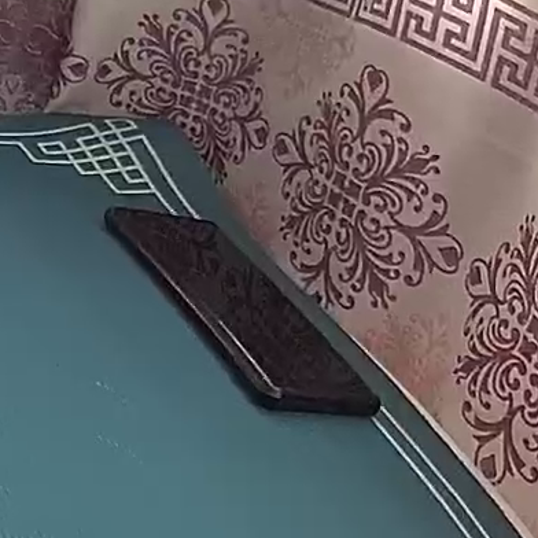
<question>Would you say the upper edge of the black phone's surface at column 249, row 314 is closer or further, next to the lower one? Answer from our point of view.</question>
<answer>Further</answer>
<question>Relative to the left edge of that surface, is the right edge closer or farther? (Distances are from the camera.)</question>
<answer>Farther</answer>
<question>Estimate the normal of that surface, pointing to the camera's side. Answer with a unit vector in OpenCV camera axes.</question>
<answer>x=0.40, y=-0.85, z=-0.34</answer>
